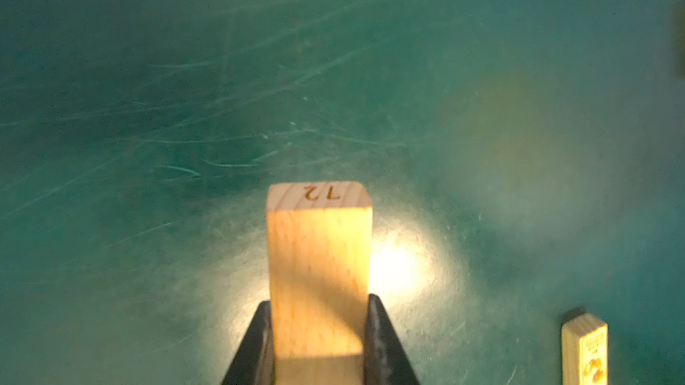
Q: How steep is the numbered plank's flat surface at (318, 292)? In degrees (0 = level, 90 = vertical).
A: 18°
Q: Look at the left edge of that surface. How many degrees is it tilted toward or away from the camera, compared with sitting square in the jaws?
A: 0°
